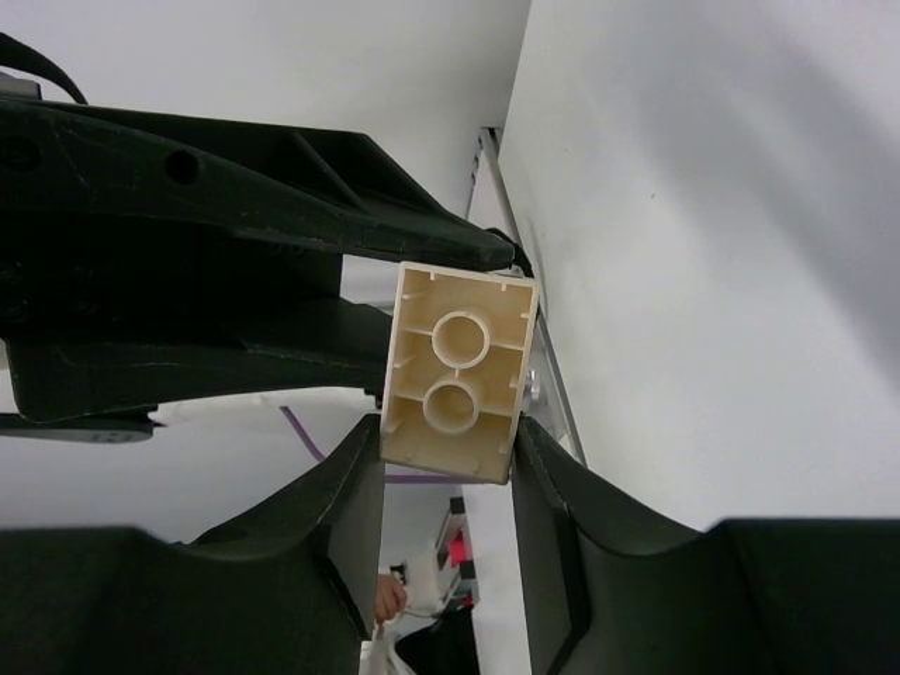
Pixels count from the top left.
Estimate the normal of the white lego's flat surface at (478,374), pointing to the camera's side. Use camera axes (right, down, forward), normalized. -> (-0.13, 0.11, -0.99)
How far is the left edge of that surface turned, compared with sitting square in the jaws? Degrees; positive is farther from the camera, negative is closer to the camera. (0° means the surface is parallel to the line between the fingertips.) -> 7
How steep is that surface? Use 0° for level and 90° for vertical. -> 72 degrees
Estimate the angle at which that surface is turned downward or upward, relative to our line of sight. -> Downward by 10 degrees
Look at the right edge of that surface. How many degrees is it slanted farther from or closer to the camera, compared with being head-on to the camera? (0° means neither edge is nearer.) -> Closer to the camera by 5 degrees
